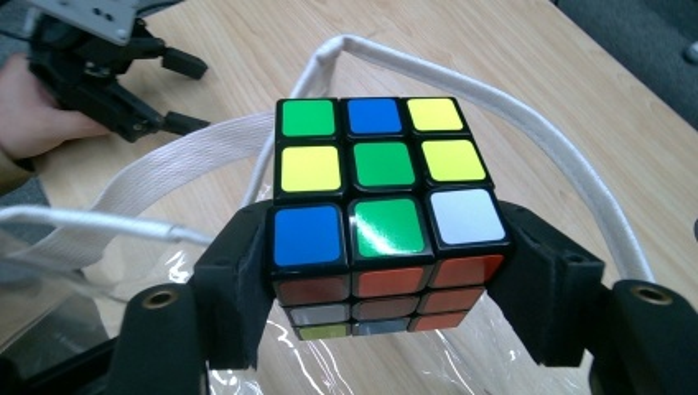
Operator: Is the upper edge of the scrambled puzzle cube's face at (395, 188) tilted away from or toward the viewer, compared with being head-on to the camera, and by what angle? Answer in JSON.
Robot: {"direction": "away", "degrees": 33}
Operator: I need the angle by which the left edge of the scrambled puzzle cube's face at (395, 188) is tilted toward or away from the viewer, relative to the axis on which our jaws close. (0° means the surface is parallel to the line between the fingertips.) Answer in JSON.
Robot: {"direction": "toward", "degrees": 1}
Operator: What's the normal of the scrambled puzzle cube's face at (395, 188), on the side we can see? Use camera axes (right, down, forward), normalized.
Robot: [0.02, -0.52, -0.85]
